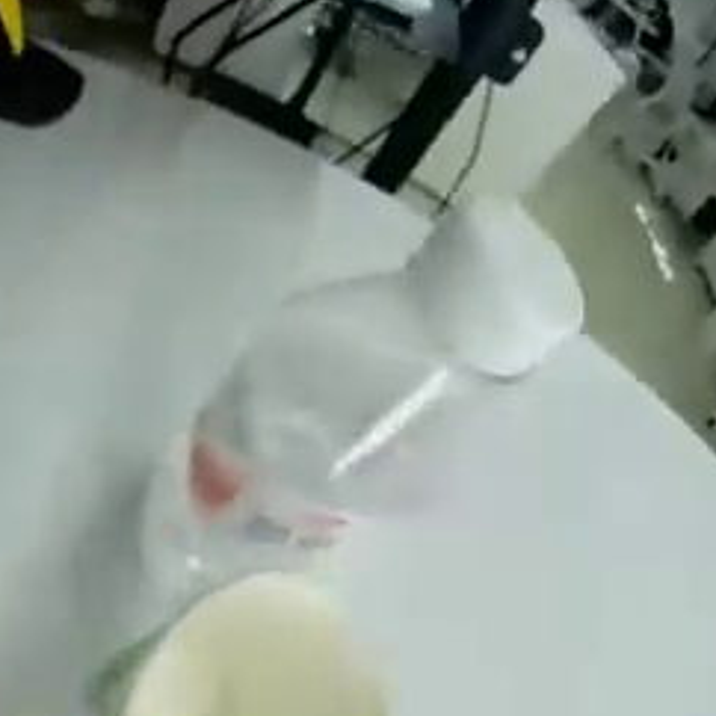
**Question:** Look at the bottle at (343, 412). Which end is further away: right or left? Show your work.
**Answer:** Ends: right (549, 234); left (123, 579)
Axis, left to right (right, down, forward): [0.63, -0.55, -0.55]
Result: left

